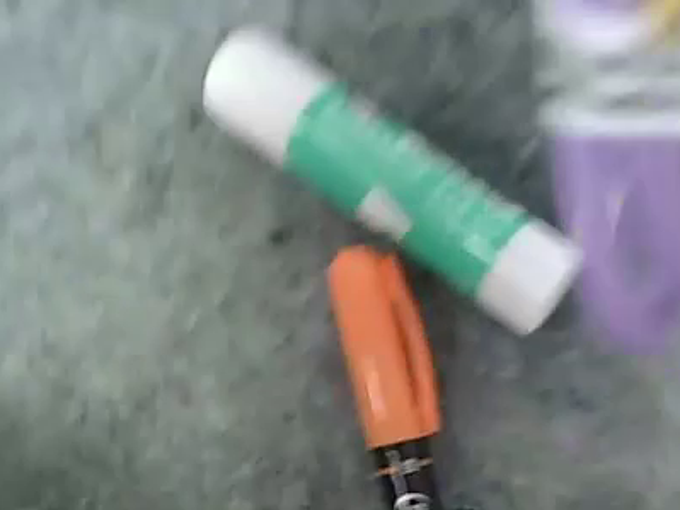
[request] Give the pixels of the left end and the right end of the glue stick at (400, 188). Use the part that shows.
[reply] (215, 56) and (558, 301)
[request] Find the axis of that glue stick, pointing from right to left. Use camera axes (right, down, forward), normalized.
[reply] (-0.75, -0.54, 0.38)
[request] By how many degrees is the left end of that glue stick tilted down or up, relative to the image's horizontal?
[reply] 36° up
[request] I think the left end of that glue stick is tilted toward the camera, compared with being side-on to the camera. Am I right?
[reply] Nope
